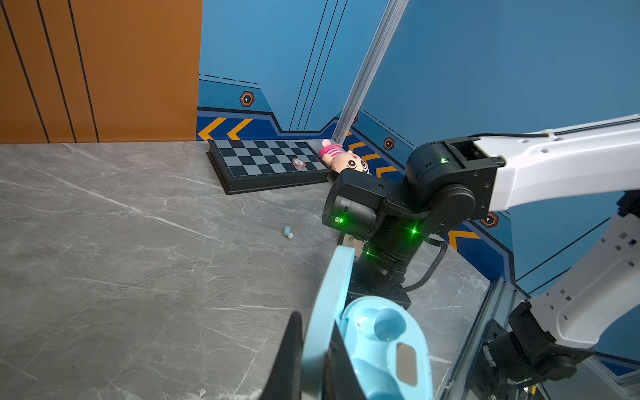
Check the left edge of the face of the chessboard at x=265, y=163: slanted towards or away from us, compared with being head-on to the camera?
towards us
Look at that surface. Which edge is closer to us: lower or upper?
the lower edge
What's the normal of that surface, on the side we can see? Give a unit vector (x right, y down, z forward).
(0.37, -0.73, -0.58)
